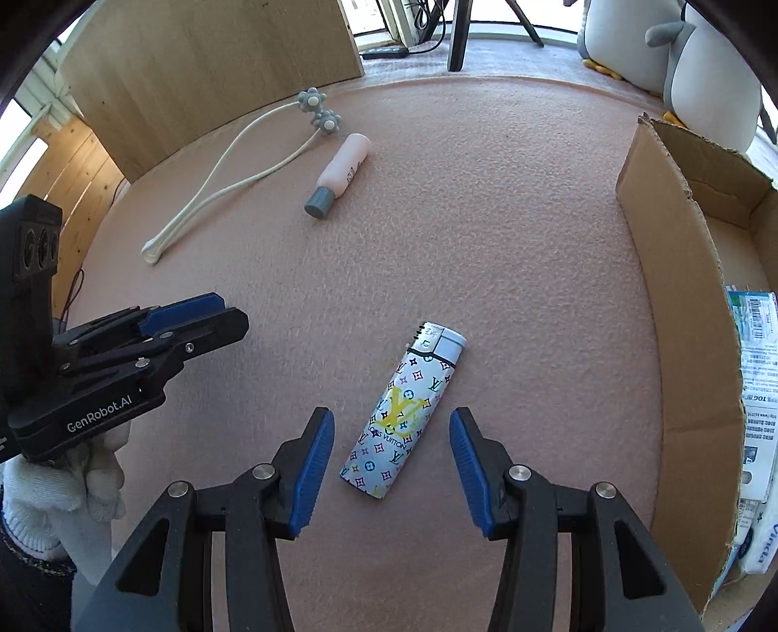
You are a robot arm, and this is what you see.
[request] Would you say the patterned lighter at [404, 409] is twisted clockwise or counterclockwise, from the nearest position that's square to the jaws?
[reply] CW
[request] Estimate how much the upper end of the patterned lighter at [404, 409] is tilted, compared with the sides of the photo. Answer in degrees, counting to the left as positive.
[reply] -29
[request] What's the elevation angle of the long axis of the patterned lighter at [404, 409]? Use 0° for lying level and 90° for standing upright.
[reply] 1 deg
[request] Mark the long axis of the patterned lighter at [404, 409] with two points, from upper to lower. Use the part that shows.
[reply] [448, 328] and [358, 489]
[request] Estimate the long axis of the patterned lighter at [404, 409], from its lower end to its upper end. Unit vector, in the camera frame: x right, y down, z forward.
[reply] x=0.49, y=-0.85, z=0.20
